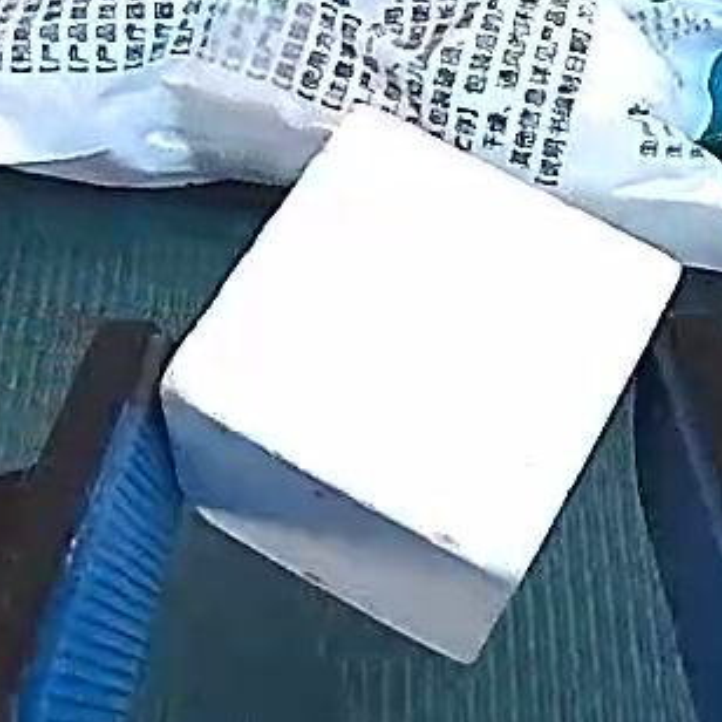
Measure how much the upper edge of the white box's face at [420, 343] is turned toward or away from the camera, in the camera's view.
25 degrees away from the camera
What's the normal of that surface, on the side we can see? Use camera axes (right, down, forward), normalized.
x=0.03, y=-0.41, z=-0.91
